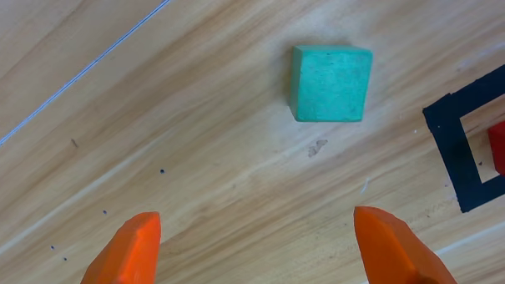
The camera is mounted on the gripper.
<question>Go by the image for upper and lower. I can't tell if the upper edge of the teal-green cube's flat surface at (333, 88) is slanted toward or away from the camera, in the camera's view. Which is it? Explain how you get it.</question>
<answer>Normal (right, down, forward): x=0.01, y=0.30, z=-0.95
Result: toward</answer>
